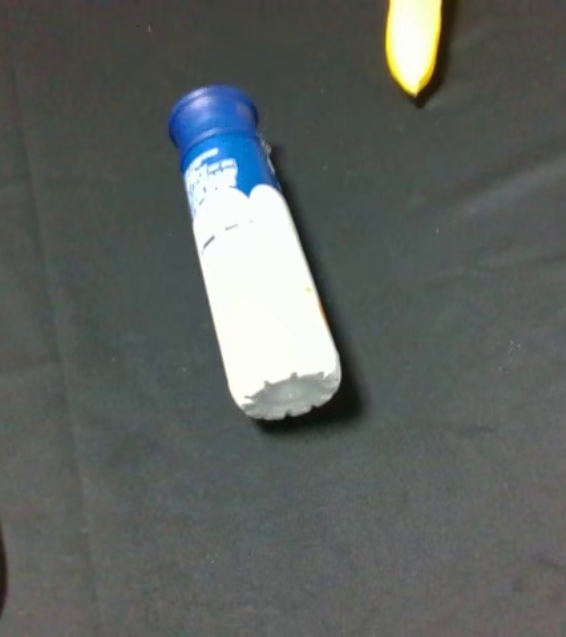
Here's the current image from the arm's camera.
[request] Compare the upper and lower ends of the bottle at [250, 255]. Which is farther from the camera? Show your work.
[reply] Ends: lower [297, 415]; upper [200, 87]
Axis, upper to lower (right, down, forward): [0.26, 0.85, -0.47]
Result: upper
